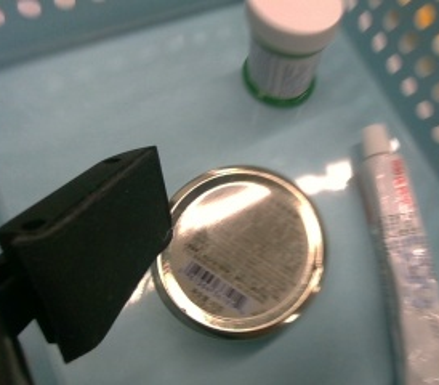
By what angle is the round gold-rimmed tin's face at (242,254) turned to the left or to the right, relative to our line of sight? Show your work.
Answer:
Normal (right, down, forward): (-0.08, -0.29, -0.96)
Result: 1° left
